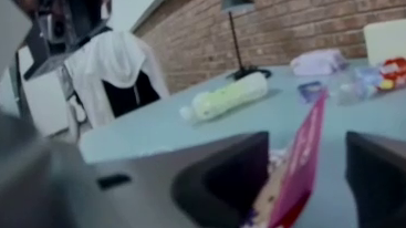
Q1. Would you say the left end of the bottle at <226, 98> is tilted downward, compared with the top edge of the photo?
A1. yes

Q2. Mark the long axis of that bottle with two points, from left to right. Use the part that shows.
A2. <182, 117> and <266, 80>

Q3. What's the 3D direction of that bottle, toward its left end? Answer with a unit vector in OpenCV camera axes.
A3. x=-0.92, y=0.40, z=-0.01

